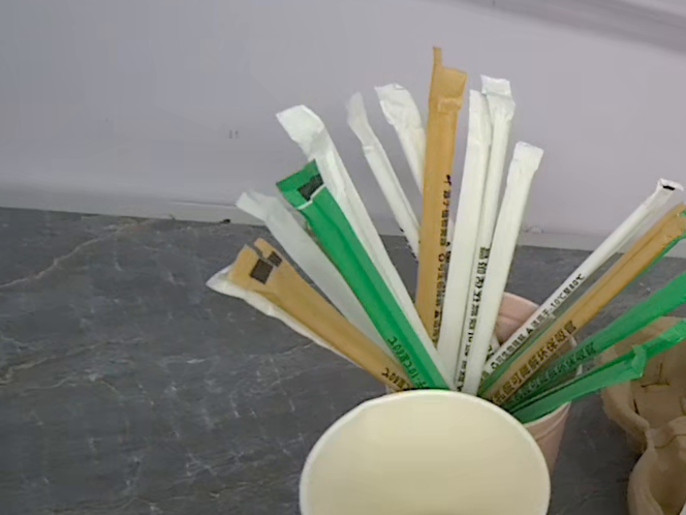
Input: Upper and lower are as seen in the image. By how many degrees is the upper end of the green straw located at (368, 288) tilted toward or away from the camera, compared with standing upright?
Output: Away by 4°.
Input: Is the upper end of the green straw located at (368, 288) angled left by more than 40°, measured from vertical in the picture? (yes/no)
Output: No.
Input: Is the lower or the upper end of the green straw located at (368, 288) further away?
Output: Lower.
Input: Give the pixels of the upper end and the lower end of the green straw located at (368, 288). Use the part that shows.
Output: (295, 170) and (434, 393)
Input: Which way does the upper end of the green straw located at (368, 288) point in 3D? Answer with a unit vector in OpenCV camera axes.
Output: x=-0.40, y=-0.73, z=-0.55
